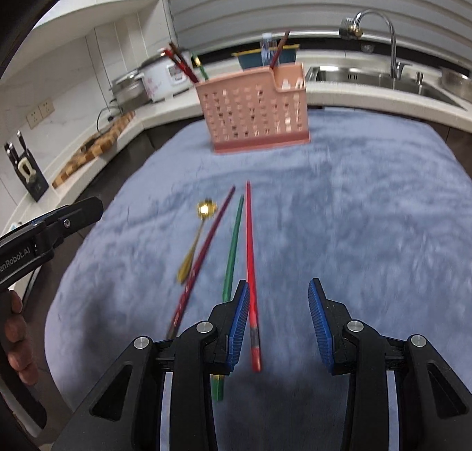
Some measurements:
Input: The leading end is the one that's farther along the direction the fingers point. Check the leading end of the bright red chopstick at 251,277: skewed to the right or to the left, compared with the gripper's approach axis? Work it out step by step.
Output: Ends: upper 248,181; lower 258,372
Axis, lower to upper (right, down, forward): x=0.02, y=-0.73, z=0.68
Fingers: x=0.19, y=-0.22, z=0.96
Result: left
